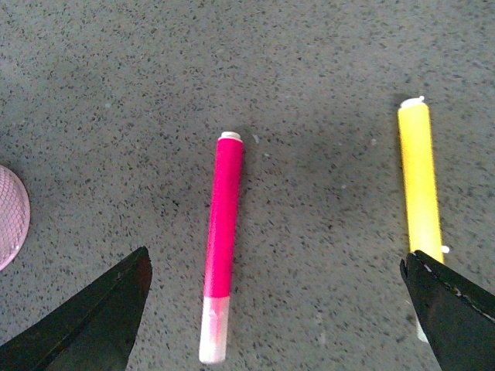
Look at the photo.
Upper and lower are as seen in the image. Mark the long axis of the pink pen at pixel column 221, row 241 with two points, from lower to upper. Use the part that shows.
column 210, row 363 and column 232, row 132
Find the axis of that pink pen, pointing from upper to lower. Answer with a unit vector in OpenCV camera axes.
x=-0.09, y=0.99, z=-0.13
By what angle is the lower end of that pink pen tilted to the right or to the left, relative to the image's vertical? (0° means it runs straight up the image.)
5 degrees to the left
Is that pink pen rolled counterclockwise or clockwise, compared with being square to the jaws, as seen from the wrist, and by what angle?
5 degrees clockwise
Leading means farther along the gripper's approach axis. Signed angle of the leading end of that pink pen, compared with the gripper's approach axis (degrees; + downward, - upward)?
-53
